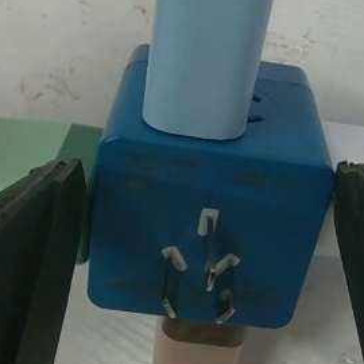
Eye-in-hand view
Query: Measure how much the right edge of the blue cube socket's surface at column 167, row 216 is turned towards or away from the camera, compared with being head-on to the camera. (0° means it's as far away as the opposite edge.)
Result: Towards by 7°.
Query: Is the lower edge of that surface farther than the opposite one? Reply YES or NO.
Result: YES
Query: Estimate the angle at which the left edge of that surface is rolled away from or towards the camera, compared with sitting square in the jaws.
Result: Away by 2°.
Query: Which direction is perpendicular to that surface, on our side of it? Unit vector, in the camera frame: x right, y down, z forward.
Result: [-0.08, 0.49, -0.87]
